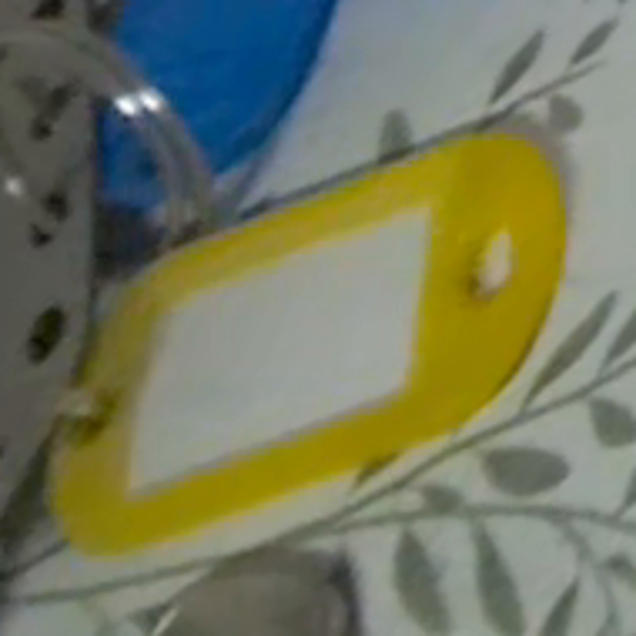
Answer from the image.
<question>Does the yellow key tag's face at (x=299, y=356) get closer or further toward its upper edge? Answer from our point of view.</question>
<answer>further</answer>
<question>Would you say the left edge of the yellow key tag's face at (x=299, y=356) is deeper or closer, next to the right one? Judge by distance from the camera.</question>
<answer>deeper</answer>
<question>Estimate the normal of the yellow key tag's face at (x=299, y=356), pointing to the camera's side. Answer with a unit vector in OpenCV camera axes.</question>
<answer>[-0.81, -0.11, -0.58]</answer>
